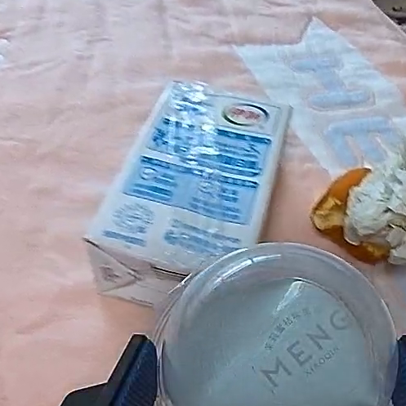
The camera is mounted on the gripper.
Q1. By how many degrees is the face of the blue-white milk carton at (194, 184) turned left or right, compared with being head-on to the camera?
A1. right by 2°

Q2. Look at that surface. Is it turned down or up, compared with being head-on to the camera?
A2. up

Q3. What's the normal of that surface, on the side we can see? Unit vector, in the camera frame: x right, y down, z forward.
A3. [0.04, -0.66, -0.75]

